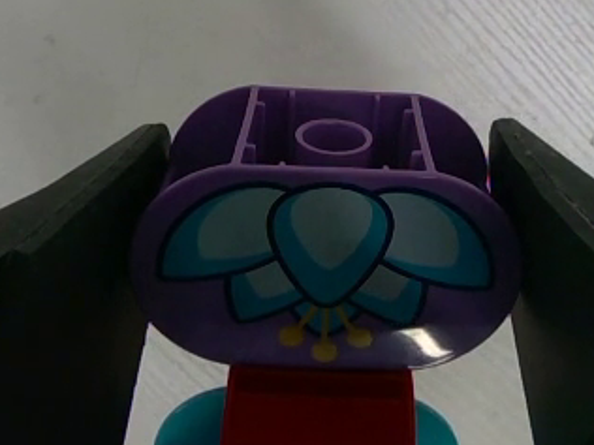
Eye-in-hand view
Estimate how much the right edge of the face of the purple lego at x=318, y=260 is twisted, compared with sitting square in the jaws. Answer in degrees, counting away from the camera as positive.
2
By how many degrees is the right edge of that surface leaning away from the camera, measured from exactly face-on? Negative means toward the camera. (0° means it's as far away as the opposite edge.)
0
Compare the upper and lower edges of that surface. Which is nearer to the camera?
The upper edge
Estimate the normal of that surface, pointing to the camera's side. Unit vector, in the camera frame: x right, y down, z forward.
x=-0.03, y=0.54, z=-0.84
